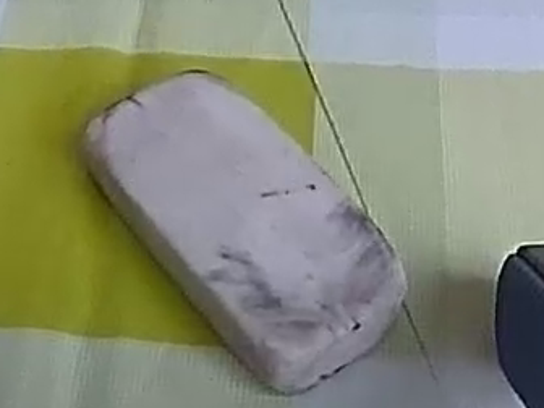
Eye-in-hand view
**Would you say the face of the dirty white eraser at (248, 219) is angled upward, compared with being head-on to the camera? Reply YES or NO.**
YES

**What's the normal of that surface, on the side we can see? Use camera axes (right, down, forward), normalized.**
[-0.02, -0.59, -0.81]

